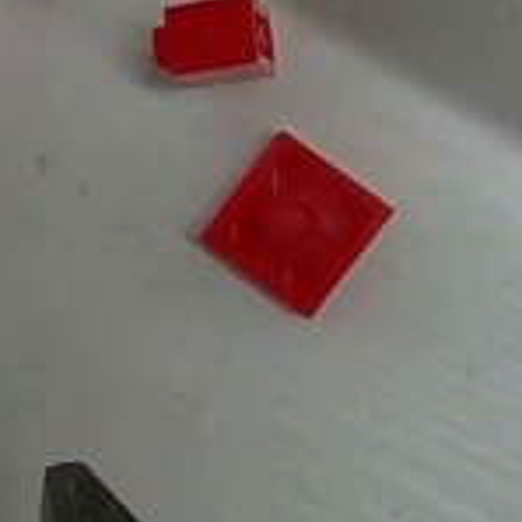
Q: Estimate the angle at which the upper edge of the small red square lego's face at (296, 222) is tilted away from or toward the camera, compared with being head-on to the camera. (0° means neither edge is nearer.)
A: toward the camera by 1 degree
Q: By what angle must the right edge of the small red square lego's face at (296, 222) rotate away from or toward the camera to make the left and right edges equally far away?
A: turn it away from the camera by 4 degrees
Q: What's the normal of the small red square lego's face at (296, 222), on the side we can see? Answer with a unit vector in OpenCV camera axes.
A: (-0.09, 0.04, -1.00)
